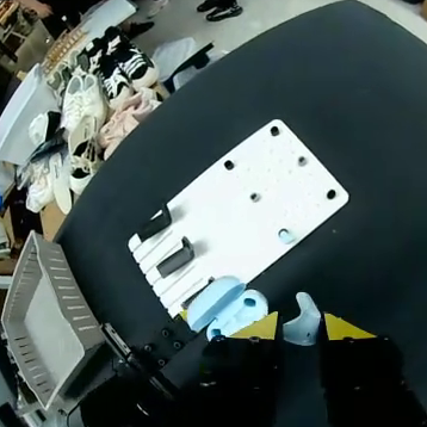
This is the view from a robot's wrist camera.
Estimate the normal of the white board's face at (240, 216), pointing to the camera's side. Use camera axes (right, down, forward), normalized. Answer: x=-0.33, y=-0.17, z=-0.93
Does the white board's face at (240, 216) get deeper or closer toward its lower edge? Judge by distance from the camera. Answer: closer
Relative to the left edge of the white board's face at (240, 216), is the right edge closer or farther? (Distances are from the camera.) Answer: closer
